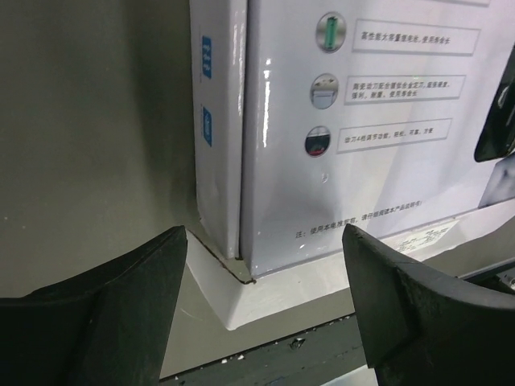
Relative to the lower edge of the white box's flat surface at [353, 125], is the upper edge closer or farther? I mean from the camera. closer
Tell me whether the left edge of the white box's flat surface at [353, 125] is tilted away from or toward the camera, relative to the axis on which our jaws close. toward
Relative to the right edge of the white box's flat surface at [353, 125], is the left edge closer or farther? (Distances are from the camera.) closer
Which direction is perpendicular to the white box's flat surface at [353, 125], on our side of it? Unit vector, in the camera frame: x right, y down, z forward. (0.42, 0.44, -0.80)
